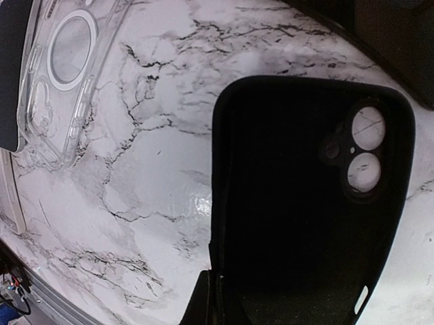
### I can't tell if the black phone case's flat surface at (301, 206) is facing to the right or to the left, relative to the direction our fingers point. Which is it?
left

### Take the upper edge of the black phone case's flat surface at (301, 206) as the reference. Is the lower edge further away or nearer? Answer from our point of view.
further away

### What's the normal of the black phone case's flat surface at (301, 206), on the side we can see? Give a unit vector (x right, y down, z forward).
x=-0.29, y=0.21, z=-0.94

